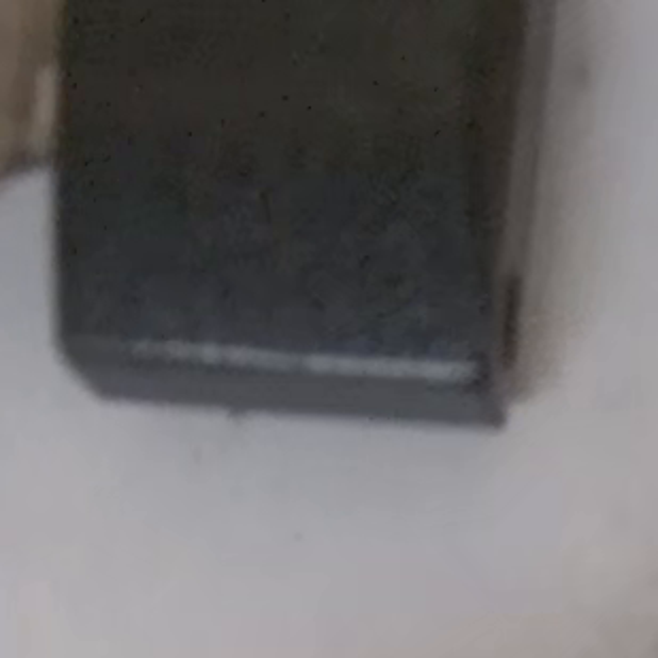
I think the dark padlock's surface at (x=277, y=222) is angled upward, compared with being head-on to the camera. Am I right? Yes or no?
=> yes
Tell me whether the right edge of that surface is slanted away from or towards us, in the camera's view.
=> towards us
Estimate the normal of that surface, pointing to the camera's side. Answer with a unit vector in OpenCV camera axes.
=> (-0.31, -0.27, -0.91)
